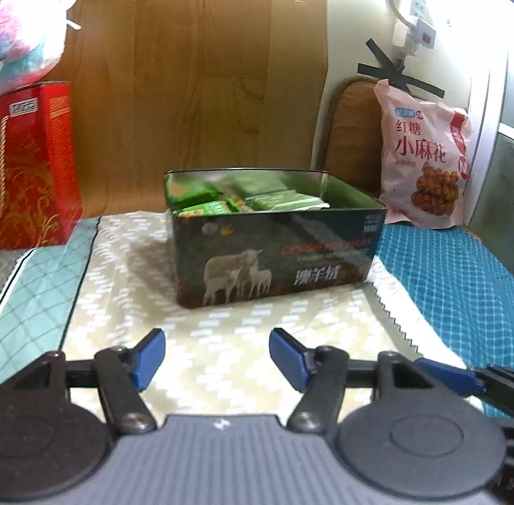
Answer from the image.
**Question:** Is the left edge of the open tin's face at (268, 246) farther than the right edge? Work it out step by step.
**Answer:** Normal (right, down, forward): (0.34, 0.49, -0.80)
Result: no

